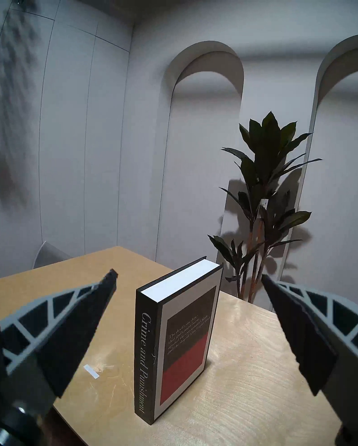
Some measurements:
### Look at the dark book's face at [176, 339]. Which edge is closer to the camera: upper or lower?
The upper edge.

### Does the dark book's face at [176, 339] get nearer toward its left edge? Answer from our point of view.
Yes.

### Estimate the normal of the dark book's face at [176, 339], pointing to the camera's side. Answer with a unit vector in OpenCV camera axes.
x=0.76, y=0.24, z=-0.60

